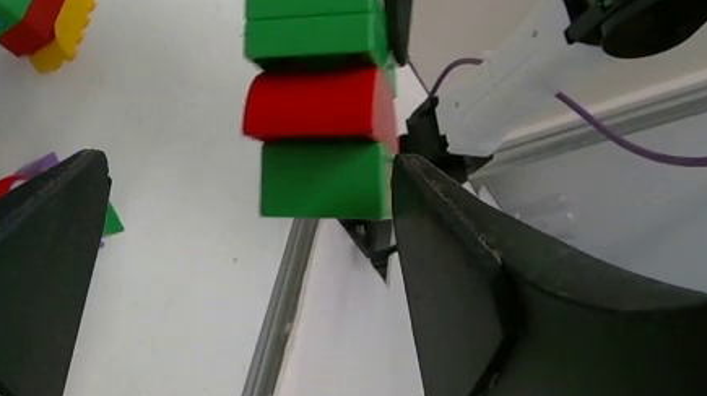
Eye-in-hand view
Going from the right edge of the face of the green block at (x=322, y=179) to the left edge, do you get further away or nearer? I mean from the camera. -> further away
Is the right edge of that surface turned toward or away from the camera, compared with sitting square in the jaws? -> toward
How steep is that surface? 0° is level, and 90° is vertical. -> 71°
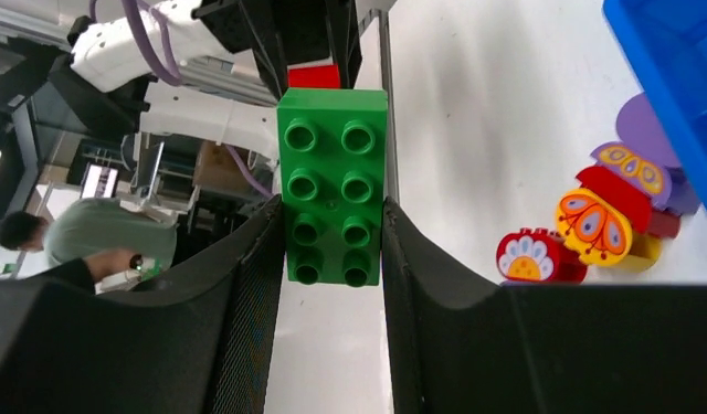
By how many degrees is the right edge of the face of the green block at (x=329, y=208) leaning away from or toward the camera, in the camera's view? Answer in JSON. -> {"direction": "toward", "degrees": 5}
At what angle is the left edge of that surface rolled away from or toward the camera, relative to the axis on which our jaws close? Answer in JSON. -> {"direction": "away", "degrees": 1}
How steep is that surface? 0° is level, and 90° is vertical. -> 75°
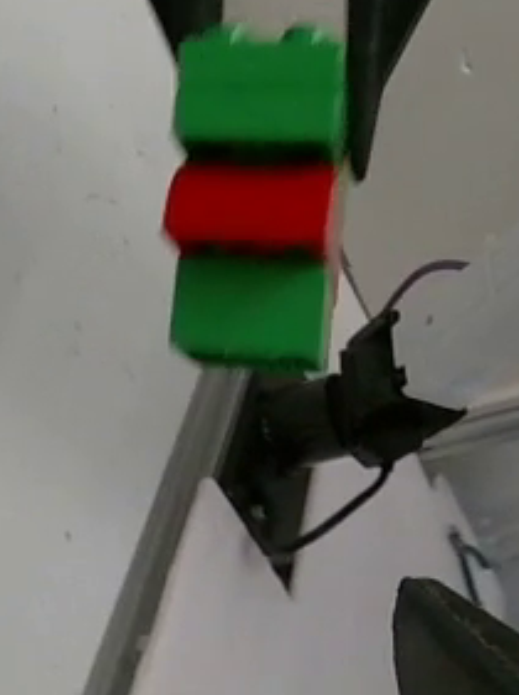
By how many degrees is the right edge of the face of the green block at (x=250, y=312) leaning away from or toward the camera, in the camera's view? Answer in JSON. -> {"direction": "toward", "degrees": 5}
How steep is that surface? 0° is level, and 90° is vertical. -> 70°
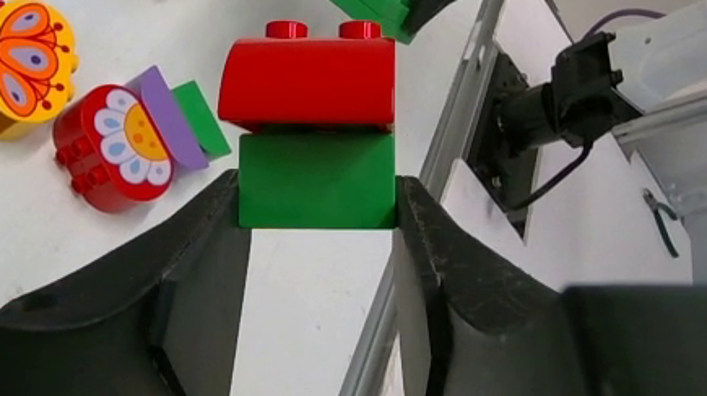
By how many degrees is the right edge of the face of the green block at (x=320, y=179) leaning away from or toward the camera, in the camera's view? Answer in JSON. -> {"direction": "toward", "degrees": 5}
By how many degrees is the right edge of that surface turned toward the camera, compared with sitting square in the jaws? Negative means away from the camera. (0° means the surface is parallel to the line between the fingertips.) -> 3
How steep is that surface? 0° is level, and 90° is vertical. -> 52°
